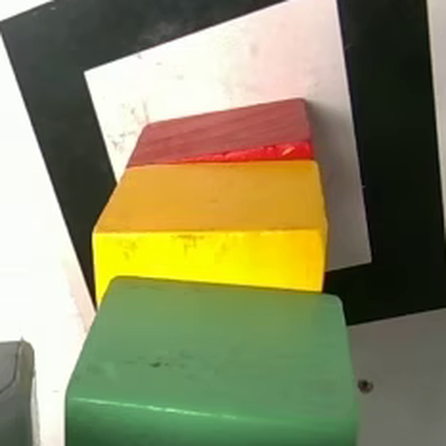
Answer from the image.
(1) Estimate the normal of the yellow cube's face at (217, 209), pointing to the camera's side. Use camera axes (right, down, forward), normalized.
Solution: [-0.02, -0.93, -0.36]
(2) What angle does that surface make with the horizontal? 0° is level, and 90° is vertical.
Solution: 89 degrees.
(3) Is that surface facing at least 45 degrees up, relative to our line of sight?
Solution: Yep.
